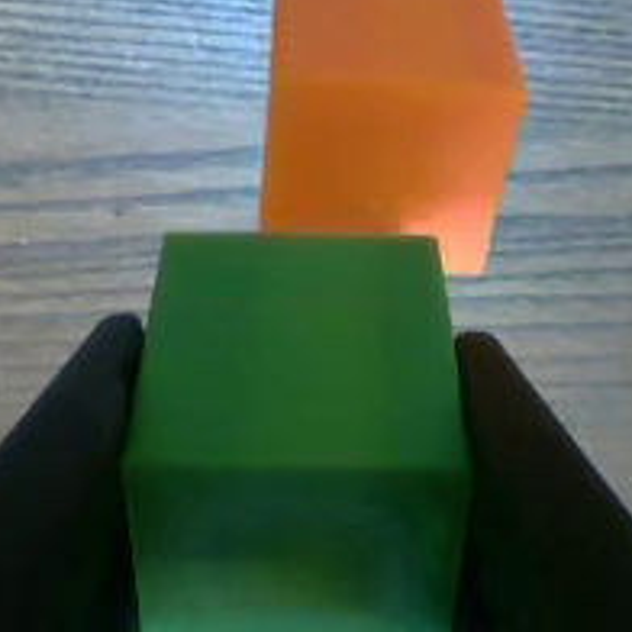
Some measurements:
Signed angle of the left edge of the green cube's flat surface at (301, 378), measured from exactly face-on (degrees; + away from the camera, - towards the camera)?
-1
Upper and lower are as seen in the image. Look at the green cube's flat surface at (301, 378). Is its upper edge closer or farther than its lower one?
Farther
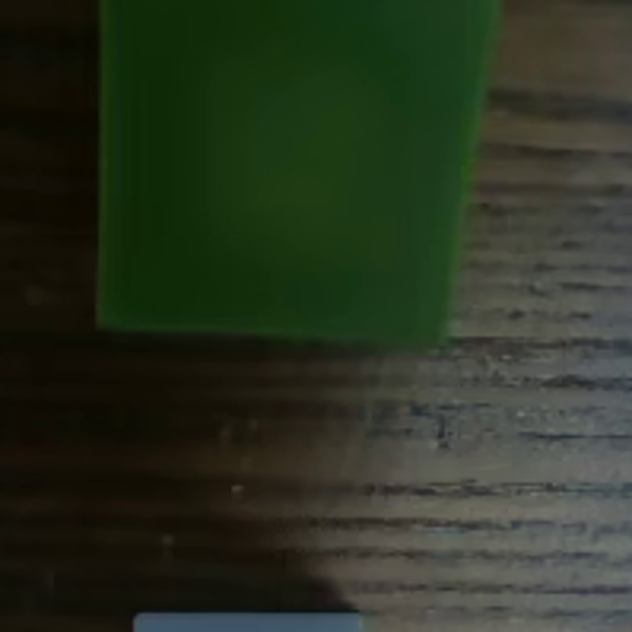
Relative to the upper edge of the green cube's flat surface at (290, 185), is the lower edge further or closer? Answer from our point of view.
Further
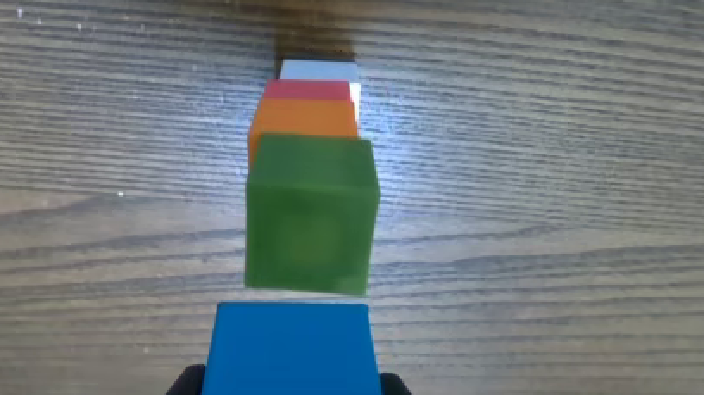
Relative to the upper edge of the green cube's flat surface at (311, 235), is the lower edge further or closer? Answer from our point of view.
Further
